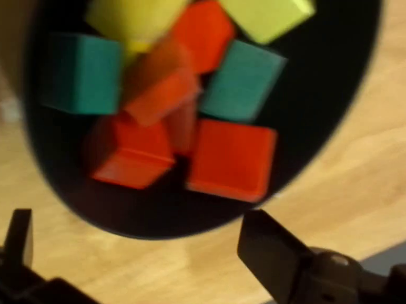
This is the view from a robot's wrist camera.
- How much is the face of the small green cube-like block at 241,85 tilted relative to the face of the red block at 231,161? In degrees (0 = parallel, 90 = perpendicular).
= 44 deg
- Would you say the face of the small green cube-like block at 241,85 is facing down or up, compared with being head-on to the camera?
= down
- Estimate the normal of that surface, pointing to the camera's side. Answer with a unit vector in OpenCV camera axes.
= x=0.04, y=0.49, z=-0.87
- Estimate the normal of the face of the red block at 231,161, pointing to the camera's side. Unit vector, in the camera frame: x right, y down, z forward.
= x=0.14, y=-0.25, z=-0.96
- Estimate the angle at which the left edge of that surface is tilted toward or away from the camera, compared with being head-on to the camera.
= toward by 12 deg
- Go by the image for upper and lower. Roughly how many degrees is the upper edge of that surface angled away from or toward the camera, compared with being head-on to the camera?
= away by 13 deg
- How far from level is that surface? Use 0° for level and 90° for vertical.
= 49 deg
